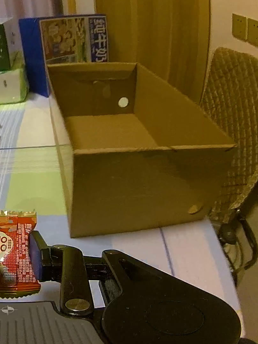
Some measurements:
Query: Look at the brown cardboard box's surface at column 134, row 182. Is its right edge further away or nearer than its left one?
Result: Further away
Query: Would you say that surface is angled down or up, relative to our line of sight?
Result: Down
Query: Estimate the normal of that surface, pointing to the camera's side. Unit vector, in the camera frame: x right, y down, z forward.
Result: x=0.31, y=0.62, z=-0.72
